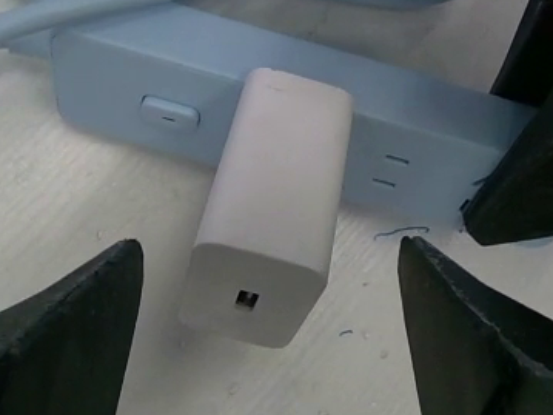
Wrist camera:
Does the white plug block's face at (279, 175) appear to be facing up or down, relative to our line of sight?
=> Up
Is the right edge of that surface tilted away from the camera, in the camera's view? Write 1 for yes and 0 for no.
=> 1
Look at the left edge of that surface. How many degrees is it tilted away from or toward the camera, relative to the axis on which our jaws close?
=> Toward by 14 deg
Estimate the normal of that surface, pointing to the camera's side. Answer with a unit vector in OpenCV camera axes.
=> x=0.21, y=-0.47, z=-0.86
